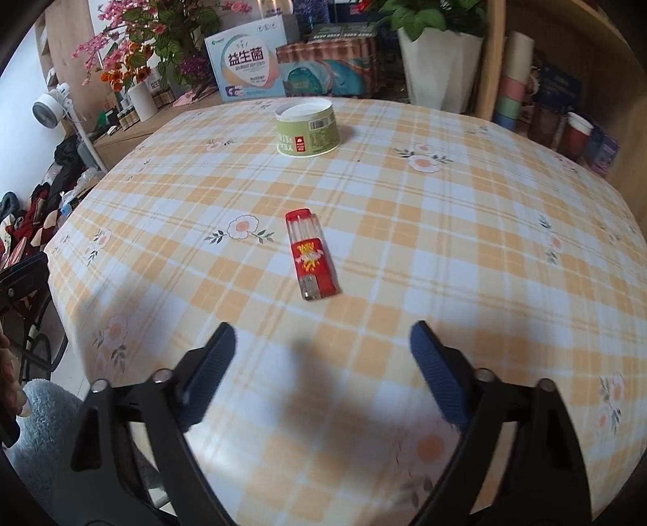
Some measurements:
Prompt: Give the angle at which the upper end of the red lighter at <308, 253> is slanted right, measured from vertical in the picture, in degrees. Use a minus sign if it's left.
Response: -14

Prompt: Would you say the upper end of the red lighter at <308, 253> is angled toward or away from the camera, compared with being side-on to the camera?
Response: away

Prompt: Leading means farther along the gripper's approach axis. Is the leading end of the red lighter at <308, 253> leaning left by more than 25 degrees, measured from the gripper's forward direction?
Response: no

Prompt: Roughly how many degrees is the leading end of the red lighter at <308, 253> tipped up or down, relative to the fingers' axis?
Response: 36 degrees up

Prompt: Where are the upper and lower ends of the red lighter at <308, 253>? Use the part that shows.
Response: <298, 209> and <319, 298>

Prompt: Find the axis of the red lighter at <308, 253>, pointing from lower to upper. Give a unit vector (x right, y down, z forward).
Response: x=-0.22, y=-0.76, z=0.61

